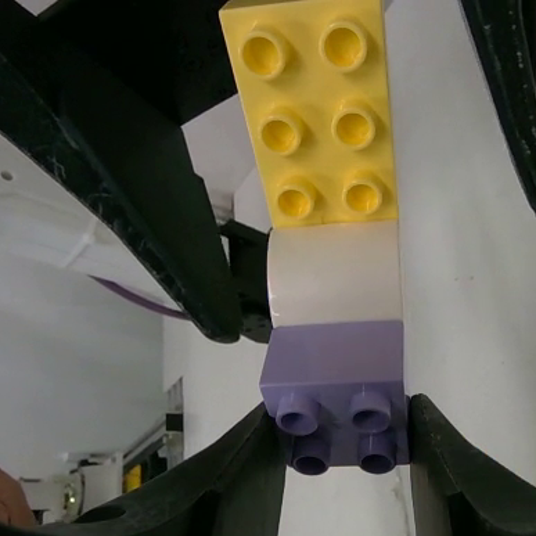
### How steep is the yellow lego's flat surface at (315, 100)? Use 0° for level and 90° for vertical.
69°

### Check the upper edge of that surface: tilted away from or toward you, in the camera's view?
Toward

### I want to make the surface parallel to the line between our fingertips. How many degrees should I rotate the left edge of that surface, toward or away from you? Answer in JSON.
{"turn": "toward", "degrees": 1}

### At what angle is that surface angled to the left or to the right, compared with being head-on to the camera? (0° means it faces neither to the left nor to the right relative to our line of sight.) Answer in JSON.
{"direction": "left", "degrees": 6}

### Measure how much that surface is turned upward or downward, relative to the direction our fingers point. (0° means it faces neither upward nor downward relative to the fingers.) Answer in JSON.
{"direction": "up", "degrees": 9}

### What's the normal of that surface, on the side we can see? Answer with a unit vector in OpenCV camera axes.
[-0.16, 0.56, -0.81]

